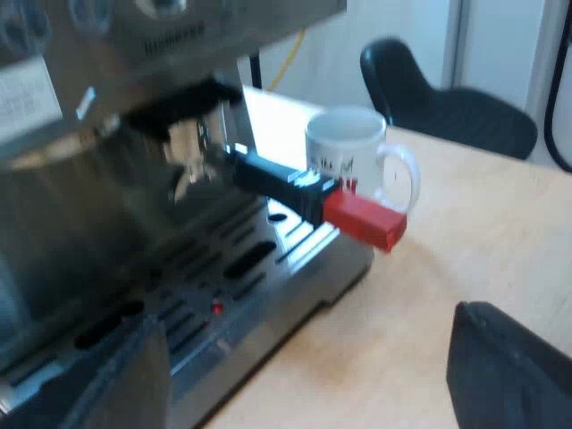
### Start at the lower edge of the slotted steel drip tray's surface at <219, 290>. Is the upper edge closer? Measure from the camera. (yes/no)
No.

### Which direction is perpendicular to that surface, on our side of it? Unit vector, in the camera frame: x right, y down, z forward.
[-0.06, -0.81, -0.58]

